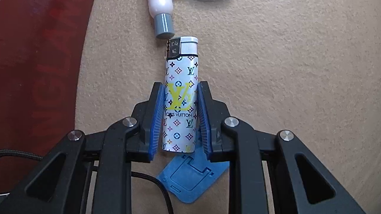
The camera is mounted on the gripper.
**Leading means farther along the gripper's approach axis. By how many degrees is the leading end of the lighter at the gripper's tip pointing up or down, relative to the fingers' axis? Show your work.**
Ends: upper x=182, y=36; lower x=179, y=152
Axis, lower to upper (right, down, forward): [0.02, -1.00, -0.07]
Fingers: [-0.05, -0.58, 0.81]
Result: Up by 59°

